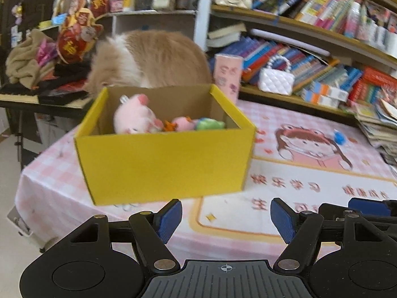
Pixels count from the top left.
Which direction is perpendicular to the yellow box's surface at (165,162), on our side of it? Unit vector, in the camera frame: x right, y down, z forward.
x=0.21, y=0.55, z=-0.81
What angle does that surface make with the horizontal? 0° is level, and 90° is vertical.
89 degrees
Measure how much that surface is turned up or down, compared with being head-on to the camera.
down by 37 degrees
